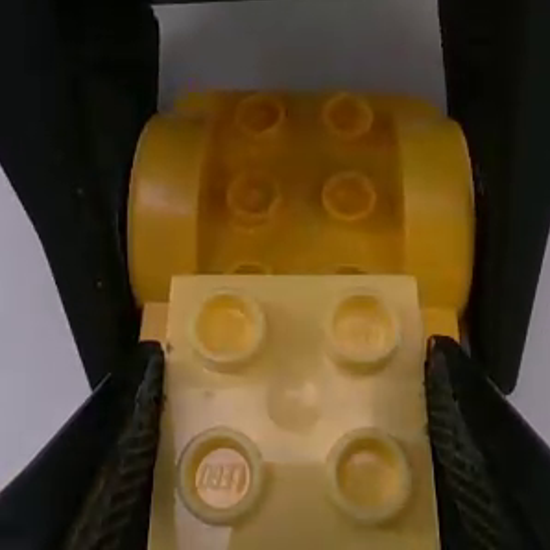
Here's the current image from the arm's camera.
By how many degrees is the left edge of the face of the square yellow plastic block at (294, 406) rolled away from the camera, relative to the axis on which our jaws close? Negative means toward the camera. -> 0
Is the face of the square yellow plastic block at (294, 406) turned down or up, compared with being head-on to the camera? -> Up.
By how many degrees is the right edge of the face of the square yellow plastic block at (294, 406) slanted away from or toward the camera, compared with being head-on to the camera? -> 1° toward.
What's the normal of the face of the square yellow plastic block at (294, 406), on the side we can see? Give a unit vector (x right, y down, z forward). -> (-0.04, -0.33, -0.94)
